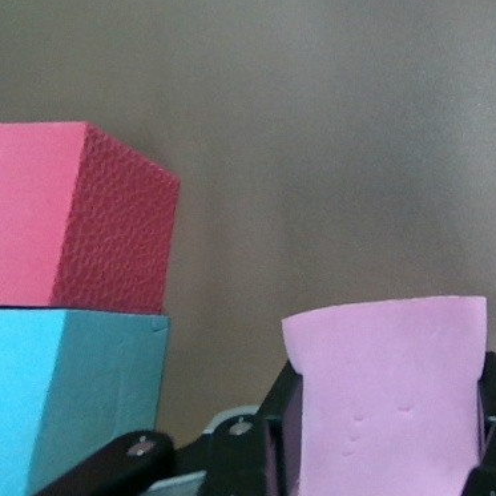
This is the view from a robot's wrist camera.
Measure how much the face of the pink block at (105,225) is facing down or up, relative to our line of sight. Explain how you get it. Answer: Normal (right, down, forward): [0.93, 0.00, -0.36]
Result: 0 degrees
